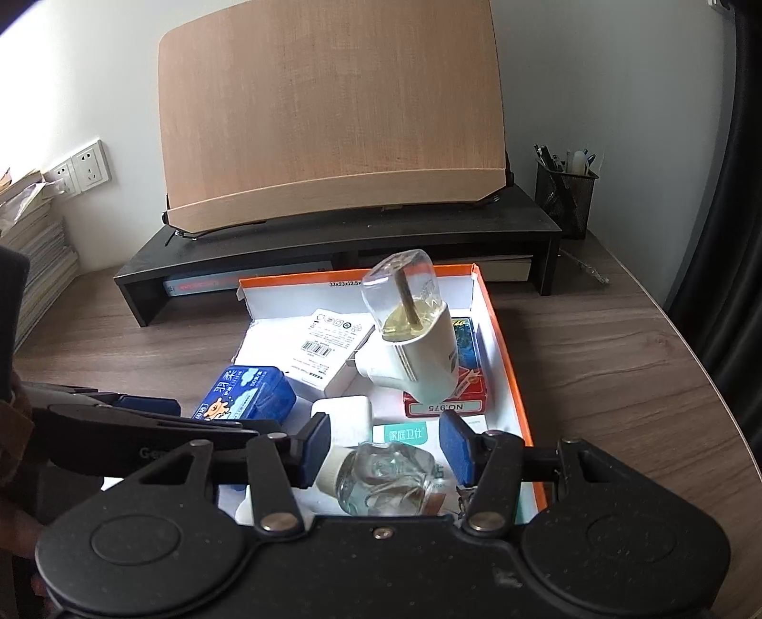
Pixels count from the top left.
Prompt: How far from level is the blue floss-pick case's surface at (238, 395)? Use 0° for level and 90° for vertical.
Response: 5°.

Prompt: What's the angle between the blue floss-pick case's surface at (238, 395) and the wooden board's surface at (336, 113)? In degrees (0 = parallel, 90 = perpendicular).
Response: 74°.

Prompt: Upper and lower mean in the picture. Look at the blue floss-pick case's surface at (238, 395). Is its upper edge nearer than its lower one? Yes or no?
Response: No.

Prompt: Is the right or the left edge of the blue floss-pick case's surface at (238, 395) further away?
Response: The left edge.

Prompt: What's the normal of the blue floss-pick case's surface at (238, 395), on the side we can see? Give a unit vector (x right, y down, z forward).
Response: (-0.18, -0.77, -0.61)

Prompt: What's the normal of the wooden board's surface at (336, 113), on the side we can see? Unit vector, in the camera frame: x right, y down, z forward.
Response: (-0.03, 0.39, -0.92)

